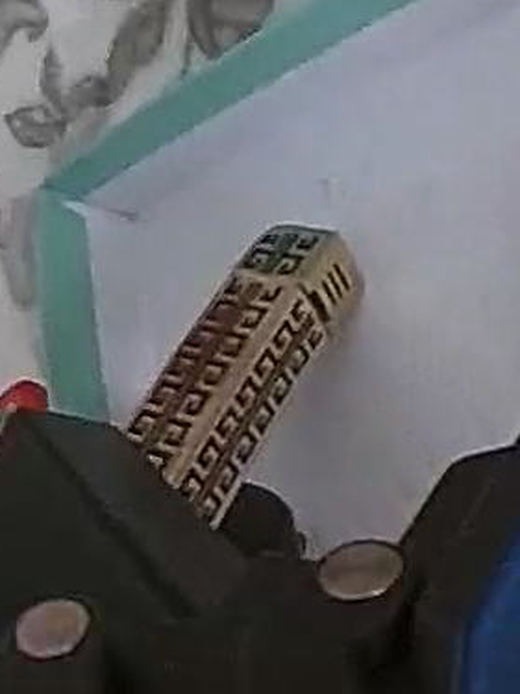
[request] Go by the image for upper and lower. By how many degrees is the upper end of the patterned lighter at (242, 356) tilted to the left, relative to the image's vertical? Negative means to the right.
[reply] -32
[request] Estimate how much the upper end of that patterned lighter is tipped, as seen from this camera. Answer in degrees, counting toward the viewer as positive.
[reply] -22
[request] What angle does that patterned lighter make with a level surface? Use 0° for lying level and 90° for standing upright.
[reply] 34 deg
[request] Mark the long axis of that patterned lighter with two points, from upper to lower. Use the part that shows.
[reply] (328, 225) and (163, 490)
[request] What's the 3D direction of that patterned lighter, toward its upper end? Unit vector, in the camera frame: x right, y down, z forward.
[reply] x=0.52, y=-0.76, z=0.38
